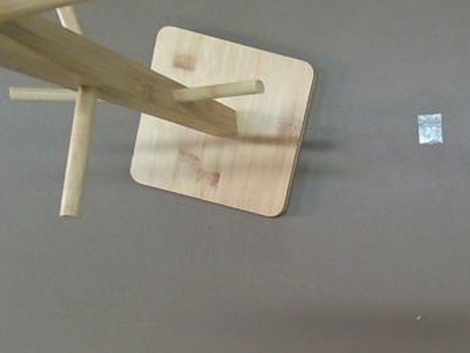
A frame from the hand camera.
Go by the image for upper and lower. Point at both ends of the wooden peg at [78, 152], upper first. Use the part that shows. [88, 86] and [69, 217]
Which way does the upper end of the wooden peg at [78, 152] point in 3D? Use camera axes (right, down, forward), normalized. x=0.06, y=-0.88, z=0.46
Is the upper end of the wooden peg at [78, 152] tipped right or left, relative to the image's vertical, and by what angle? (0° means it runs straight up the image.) 9° right
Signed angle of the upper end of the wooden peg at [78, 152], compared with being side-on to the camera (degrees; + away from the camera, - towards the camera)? 28
